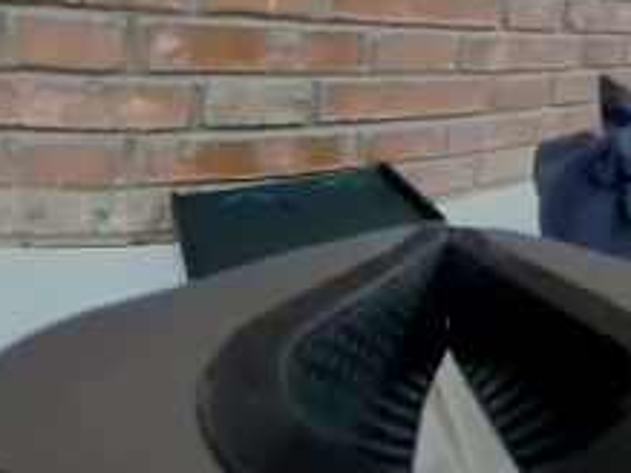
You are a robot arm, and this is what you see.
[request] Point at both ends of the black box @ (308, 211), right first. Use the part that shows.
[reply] (434, 182) and (173, 235)
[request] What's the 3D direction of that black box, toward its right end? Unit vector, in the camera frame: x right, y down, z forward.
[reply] x=0.92, y=-0.21, z=0.33
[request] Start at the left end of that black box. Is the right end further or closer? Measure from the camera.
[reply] Further.
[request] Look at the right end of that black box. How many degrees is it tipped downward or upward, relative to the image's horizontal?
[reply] Up by 11 degrees.
